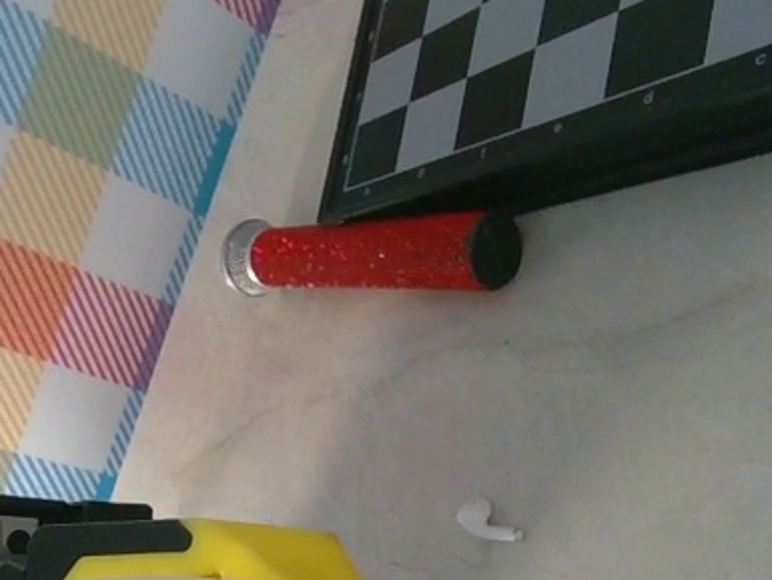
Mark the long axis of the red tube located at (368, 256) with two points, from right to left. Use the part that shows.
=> (522, 248) and (223, 264)
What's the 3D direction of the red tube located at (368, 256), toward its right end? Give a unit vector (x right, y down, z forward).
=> (0.69, 0.01, -0.72)
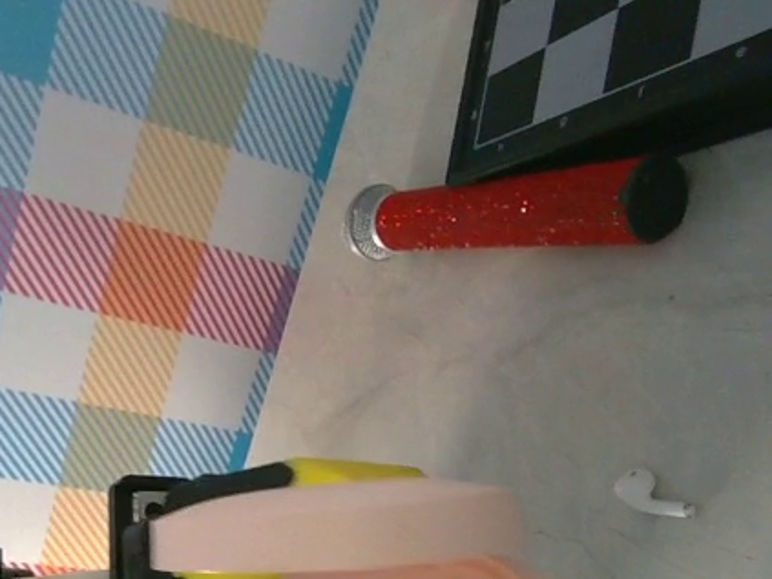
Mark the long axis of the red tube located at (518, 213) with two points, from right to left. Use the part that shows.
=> (687, 197) and (374, 226)
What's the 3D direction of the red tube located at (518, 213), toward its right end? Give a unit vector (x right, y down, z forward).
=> (0.60, 0.04, -0.80)
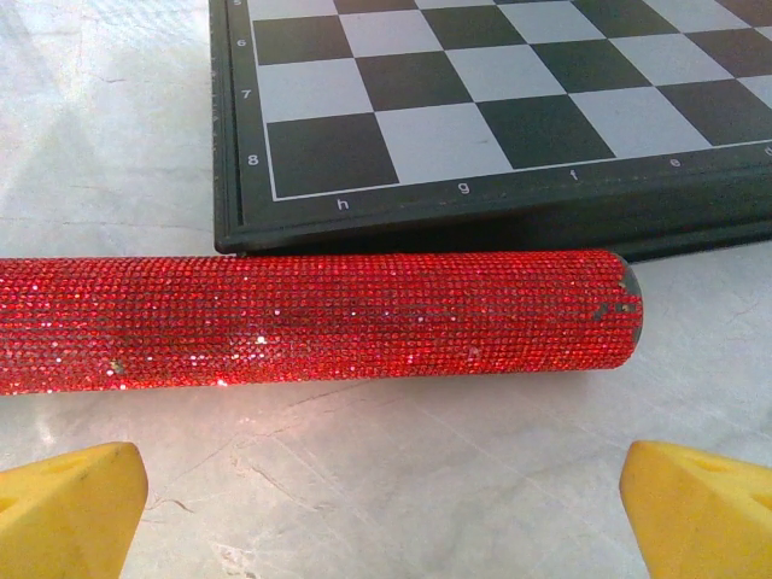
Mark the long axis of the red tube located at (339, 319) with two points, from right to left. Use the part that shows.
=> (643, 302) and (0, 338)
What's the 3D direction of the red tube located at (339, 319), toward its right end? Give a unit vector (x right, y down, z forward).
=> (0.99, -0.05, 0.11)
